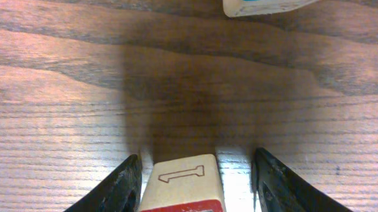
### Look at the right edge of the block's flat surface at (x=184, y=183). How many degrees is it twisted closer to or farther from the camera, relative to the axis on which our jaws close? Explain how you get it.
Normal (right, down, forward): x=-0.15, y=-0.90, z=-0.40
Line between the fingertips: x=1.00, y=0.01, z=-0.02
Result: closer by 9°

